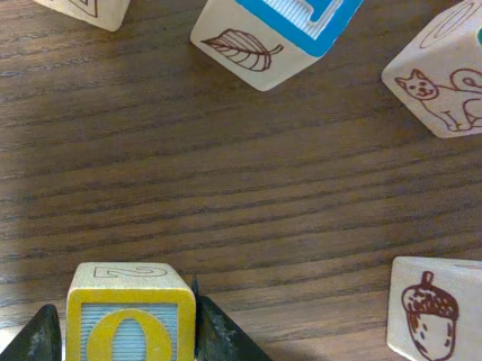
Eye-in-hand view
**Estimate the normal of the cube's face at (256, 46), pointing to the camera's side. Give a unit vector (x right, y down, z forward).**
x=-0.53, y=0.82, z=-0.22

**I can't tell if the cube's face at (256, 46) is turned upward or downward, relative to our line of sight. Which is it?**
Down

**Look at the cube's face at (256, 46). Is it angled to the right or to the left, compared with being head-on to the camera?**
Left

